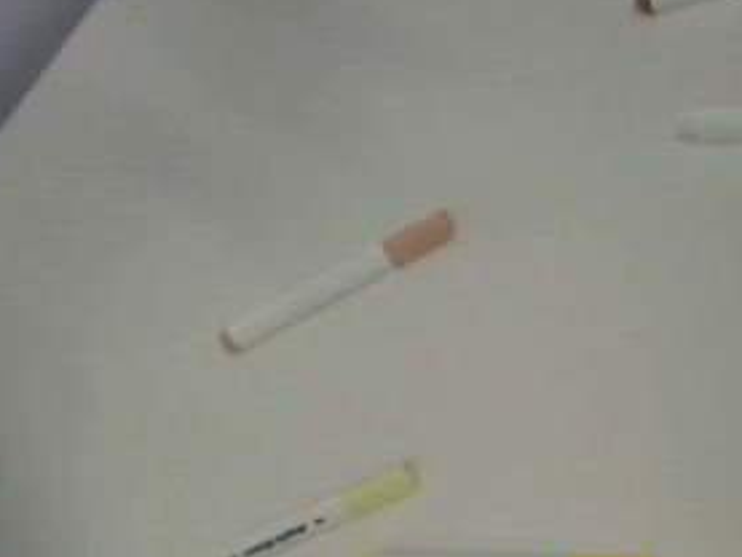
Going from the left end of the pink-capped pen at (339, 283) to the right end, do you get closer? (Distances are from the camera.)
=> Yes
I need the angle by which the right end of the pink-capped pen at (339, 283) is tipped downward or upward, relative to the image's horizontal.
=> 29 degrees up
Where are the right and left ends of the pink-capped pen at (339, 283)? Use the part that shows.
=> (454, 219) and (224, 347)
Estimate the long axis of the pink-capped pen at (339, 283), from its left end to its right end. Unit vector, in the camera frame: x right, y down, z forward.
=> [0.83, -0.45, -0.33]
